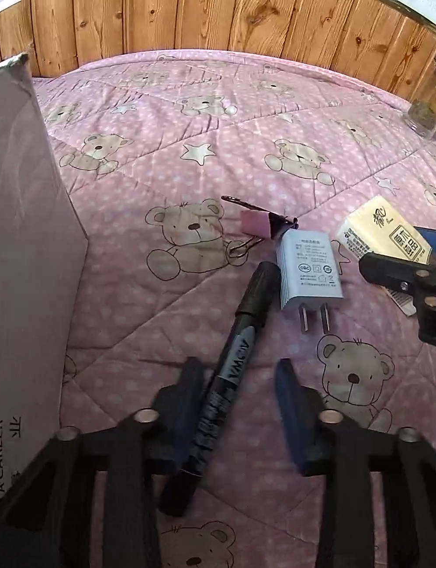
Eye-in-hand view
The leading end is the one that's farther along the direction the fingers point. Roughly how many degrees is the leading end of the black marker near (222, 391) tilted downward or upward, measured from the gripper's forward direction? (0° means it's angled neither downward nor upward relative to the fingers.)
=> 47 deg upward
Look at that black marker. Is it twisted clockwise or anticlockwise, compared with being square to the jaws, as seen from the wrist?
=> clockwise
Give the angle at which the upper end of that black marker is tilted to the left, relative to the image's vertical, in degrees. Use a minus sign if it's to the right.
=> -21
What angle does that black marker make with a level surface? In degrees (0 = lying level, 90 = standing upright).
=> 0 deg
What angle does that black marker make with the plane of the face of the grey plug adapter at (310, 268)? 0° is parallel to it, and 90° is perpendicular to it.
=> 1 deg
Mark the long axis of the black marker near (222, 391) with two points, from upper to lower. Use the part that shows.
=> (271, 262) and (171, 516)
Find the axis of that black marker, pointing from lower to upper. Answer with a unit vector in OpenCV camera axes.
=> (0.37, -0.81, 0.45)
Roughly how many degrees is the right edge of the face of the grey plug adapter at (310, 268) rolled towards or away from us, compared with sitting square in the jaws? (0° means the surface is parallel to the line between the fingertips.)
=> 4 deg away from us
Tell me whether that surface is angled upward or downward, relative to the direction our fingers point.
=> upward
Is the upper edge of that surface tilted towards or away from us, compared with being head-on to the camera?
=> away from us
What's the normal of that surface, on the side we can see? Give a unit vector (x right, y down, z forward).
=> (0.02, -0.46, -0.89)
